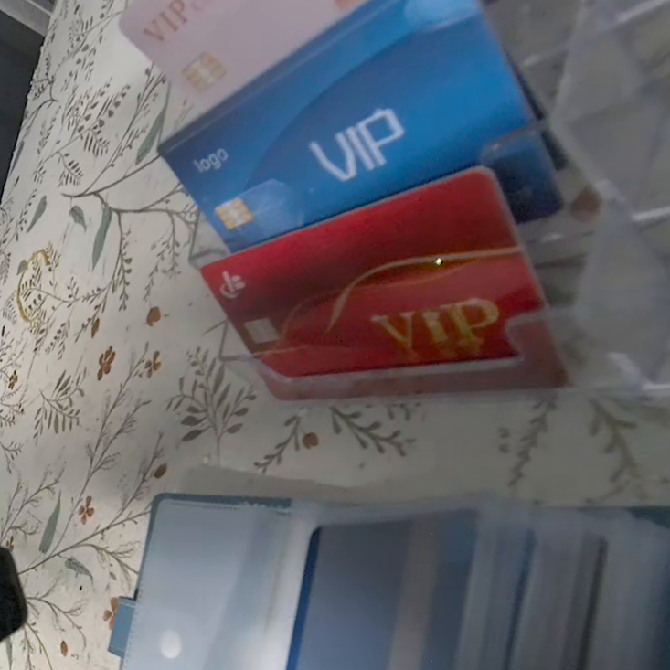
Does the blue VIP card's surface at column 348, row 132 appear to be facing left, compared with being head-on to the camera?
Yes

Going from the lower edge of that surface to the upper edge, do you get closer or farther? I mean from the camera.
Closer

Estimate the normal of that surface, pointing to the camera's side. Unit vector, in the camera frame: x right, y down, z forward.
[-0.45, 0.68, -0.57]

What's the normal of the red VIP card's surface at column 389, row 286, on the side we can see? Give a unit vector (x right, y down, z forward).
[-0.48, 0.63, -0.61]

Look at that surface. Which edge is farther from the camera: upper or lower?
Lower

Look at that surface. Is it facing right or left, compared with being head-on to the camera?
Left

